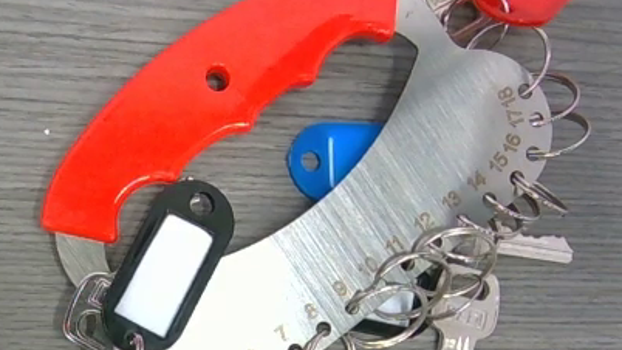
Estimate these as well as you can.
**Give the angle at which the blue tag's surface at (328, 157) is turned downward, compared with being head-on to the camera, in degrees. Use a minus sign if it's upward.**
-17

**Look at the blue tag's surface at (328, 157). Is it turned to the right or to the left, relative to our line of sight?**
To the right.

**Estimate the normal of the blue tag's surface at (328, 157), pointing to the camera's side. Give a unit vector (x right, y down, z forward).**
x=0.37, y=-0.25, z=-0.90

